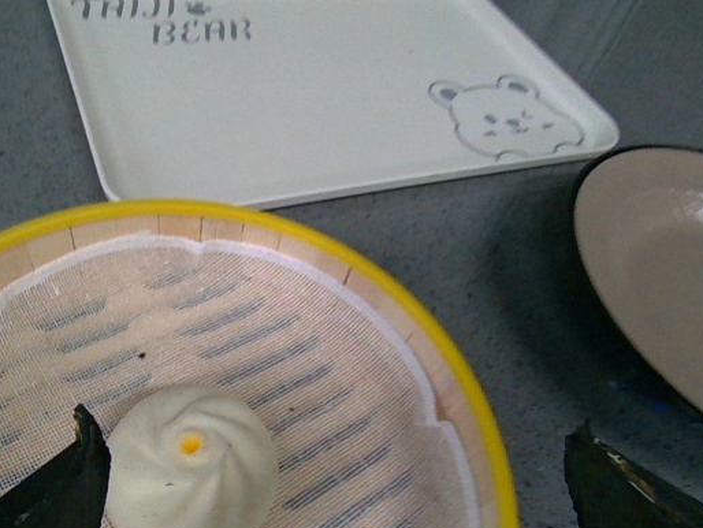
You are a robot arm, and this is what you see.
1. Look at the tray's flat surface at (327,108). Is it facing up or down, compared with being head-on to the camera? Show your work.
Normal (right, down, forward): (0.25, -0.67, -0.70)
Result: Up
